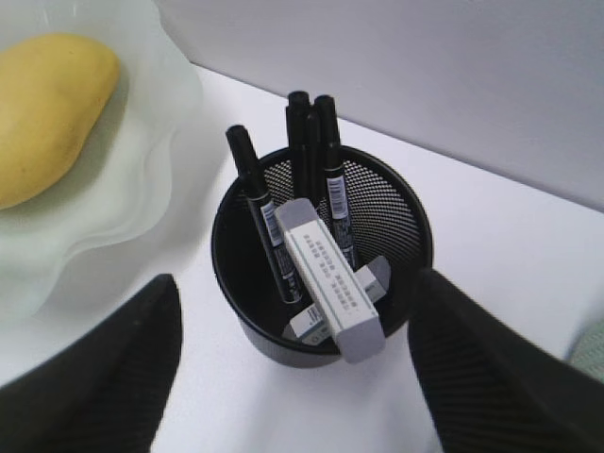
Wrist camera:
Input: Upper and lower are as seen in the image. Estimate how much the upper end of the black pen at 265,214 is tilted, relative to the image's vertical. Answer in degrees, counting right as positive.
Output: -19
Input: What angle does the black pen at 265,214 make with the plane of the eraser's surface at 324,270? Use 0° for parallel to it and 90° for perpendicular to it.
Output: 71 deg
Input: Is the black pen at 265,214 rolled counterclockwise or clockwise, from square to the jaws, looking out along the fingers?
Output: counterclockwise
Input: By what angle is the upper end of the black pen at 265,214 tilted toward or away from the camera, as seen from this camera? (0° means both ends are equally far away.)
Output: 38 deg toward
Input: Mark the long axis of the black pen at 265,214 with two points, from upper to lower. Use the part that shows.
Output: 234,125 and 295,303
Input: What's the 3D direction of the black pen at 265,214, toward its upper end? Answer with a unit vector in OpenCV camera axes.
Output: x=-0.21, y=-0.75, z=-0.63
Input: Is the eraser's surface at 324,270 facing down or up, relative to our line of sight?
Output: up
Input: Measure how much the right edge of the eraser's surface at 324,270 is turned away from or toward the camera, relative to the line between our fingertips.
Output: 5 deg toward
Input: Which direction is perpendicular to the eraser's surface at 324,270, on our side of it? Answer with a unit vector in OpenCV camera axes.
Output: x=-0.08, y=-0.54, z=-0.84
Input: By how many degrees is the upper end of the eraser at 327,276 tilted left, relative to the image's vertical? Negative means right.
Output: 28
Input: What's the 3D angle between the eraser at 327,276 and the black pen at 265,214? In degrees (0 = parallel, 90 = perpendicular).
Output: 70 deg
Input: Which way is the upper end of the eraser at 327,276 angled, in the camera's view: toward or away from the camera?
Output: away
